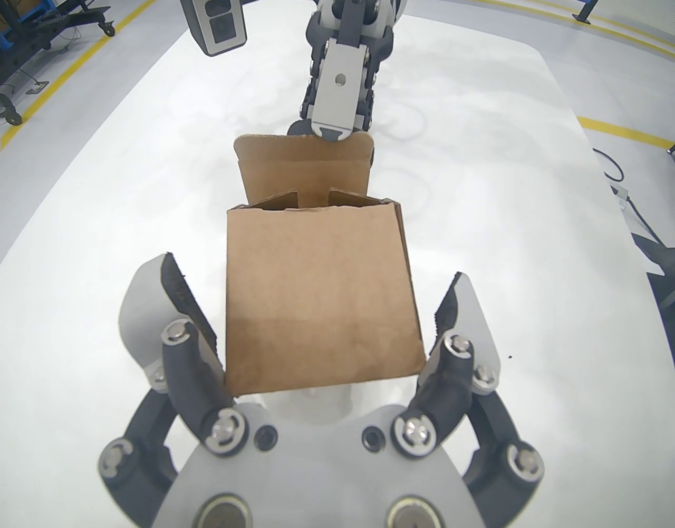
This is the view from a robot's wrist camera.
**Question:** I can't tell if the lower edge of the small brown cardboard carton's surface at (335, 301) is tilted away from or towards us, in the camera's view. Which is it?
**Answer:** towards us

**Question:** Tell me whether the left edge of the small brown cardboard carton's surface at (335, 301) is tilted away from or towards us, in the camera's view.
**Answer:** towards us

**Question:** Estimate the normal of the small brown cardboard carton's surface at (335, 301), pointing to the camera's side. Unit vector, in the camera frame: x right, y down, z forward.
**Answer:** (0.19, -0.30, -0.94)

